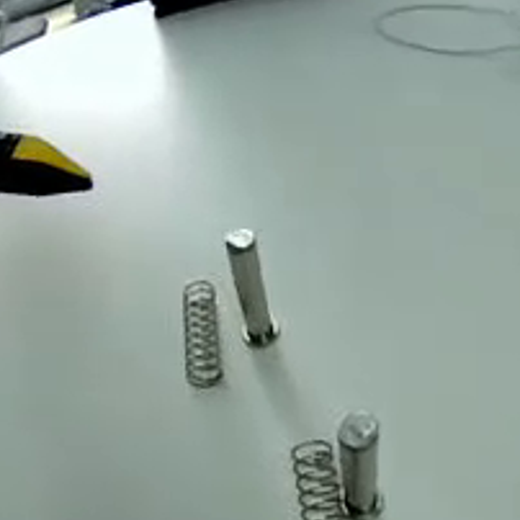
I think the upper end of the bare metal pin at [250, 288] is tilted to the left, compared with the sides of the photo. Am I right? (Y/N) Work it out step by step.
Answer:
Ends: upper [238, 230]; lower [264, 346]
Result: Y
